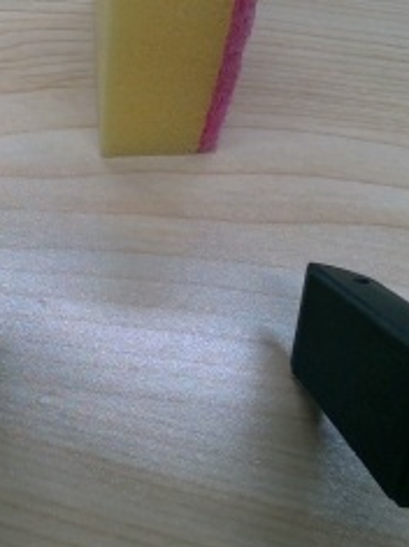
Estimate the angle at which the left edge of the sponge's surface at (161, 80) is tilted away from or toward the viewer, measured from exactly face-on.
8 deg toward.
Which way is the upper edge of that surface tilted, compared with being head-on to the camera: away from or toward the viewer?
Toward.
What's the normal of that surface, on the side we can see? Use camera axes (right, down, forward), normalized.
x=0.12, y=0.90, z=-0.43
